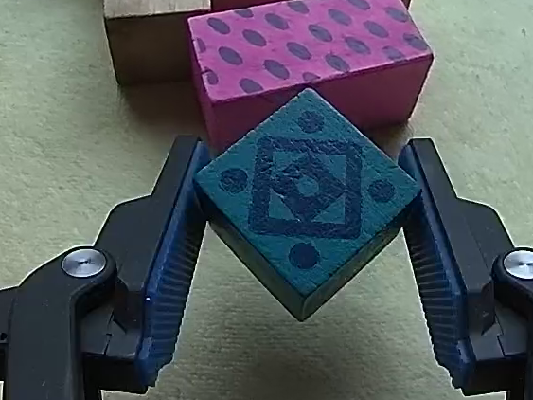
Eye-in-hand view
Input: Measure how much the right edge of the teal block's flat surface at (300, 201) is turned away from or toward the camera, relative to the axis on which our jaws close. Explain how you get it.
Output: Normal (right, down, forward): x=0.02, y=-0.34, z=-0.94
Line between the fingertips: x=1.00, y=0.01, z=-0.04
Result: Away by 3 deg.
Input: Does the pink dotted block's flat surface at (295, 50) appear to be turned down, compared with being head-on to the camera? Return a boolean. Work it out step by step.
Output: Normal (right, down, forward): x=0.04, y=-0.43, z=-0.90
Result: False
